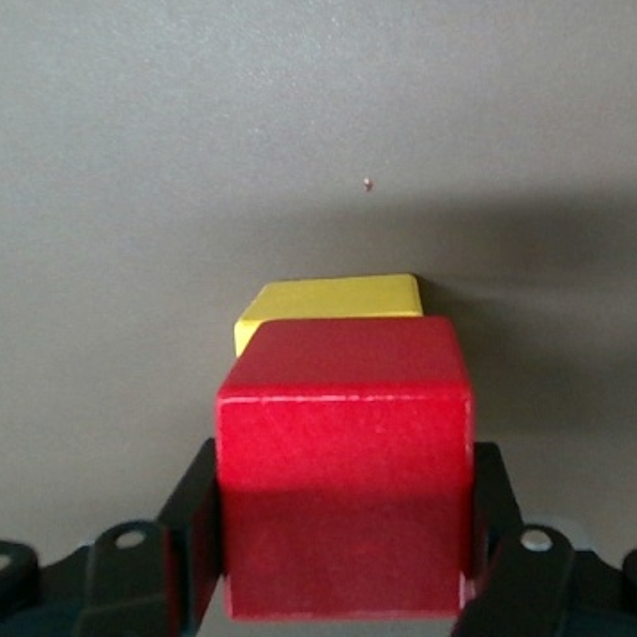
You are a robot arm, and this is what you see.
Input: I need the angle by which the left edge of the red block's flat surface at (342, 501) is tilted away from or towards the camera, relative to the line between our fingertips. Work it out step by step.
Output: Normal (right, down, forward): (-0.11, 0.23, -0.97)
Line between the fingertips: (0.99, -0.01, -0.11)
Result: 0°.
